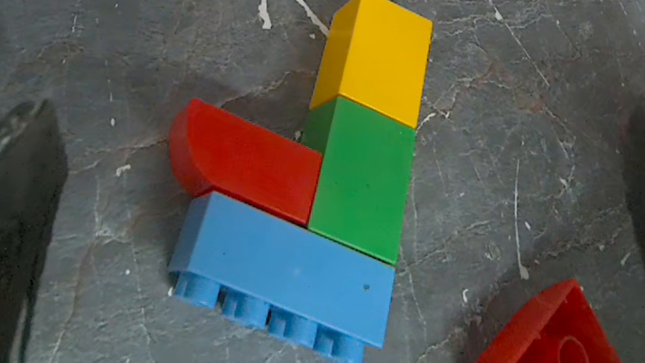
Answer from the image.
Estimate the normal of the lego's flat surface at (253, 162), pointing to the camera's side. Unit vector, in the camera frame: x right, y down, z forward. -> [0.37, -0.10, -0.92]
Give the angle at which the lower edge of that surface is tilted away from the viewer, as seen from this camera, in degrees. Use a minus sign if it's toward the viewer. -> -7
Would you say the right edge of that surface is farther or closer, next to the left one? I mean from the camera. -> farther
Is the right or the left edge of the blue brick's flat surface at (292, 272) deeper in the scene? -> right
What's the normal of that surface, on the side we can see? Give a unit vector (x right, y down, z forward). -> [0.37, -0.08, -0.93]
